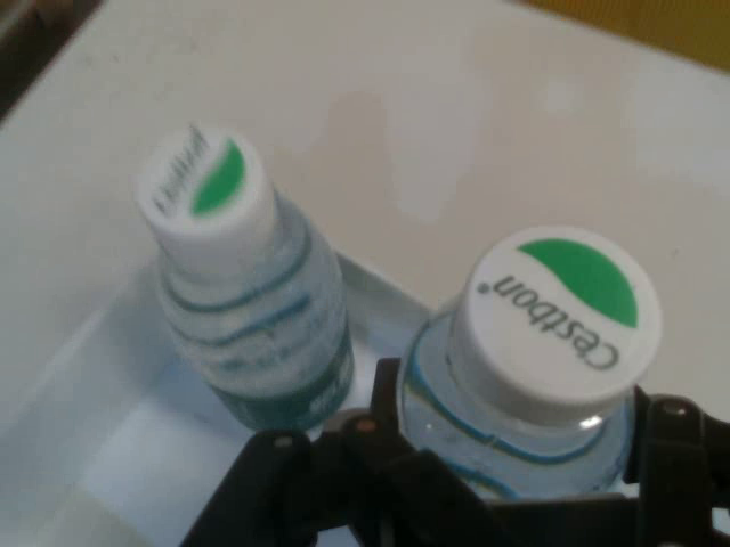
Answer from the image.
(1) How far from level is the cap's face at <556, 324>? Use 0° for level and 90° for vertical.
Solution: 6 degrees.
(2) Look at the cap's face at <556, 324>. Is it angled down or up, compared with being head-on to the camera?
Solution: Up.
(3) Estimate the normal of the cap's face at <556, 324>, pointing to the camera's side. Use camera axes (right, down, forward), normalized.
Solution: x=-0.07, y=-0.51, z=-0.86
